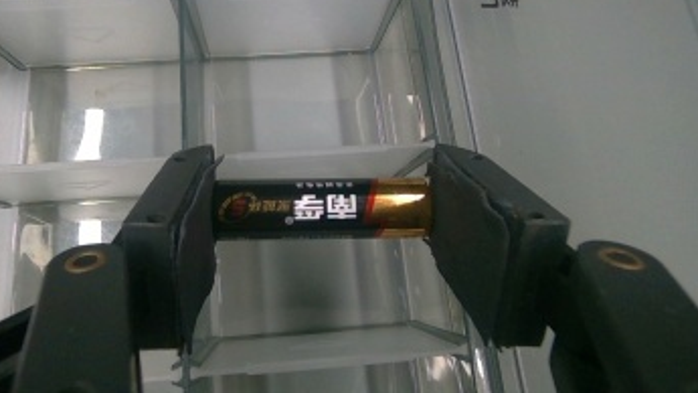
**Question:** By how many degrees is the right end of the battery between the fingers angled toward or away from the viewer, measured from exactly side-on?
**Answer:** 4 degrees away from the viewer.

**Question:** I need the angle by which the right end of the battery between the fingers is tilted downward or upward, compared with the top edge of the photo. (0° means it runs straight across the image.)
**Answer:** 0 degrees.

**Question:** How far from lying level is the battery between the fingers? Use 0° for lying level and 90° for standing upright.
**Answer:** 2 degrees.

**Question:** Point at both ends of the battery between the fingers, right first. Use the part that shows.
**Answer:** (429, 209) and (213, 209)

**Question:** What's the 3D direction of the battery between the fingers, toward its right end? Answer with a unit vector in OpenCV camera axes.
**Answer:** [0.99, -0.01, 0.14]

